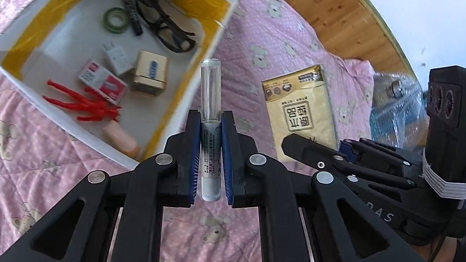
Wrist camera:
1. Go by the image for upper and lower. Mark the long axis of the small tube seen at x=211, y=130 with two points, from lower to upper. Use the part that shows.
x=210, y=201 and x=211, y=59
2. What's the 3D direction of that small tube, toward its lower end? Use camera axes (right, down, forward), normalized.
x=-0.01, y=0.98, z=0.18
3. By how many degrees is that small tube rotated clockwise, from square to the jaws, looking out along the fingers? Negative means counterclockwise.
0
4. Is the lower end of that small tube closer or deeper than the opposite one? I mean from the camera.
Deeper.
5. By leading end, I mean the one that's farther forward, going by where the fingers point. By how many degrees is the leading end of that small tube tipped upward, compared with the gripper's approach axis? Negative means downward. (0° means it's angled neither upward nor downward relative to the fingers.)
67
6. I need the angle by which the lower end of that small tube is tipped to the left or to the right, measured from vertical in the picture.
1 degree left.
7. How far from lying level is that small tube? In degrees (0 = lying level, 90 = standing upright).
16 degrees.
